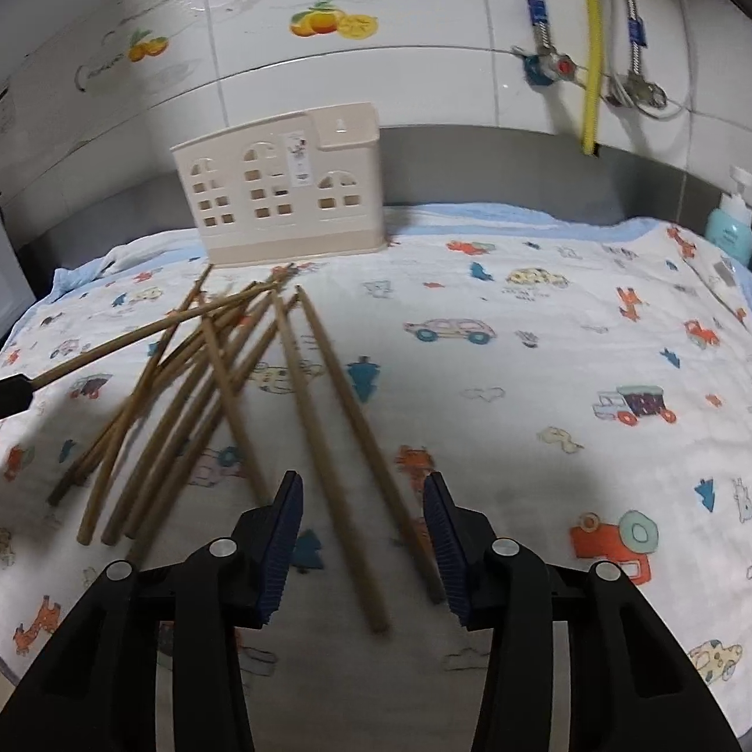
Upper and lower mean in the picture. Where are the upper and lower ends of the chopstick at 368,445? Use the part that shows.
298,285 and 440,602
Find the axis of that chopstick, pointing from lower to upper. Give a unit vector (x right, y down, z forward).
(-0.35, -0.63, 0.69)
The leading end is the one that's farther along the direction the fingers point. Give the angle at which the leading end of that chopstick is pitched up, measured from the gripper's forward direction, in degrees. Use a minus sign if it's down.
29
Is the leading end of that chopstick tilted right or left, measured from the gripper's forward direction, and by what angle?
left by 21°
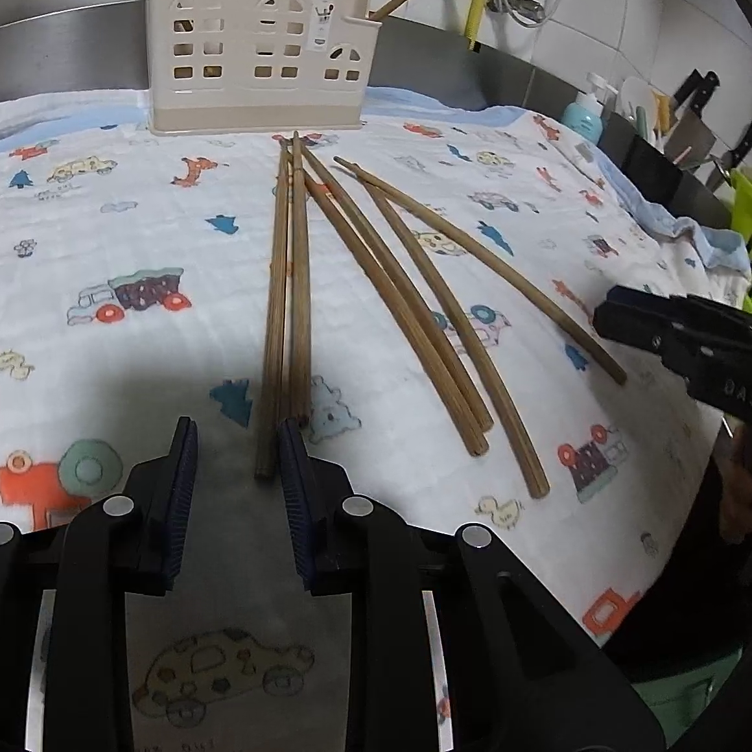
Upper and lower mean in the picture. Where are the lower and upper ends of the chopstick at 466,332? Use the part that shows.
543,497 and 364,180
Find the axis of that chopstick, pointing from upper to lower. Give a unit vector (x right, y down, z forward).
(0.33, 0.82, -0.46)
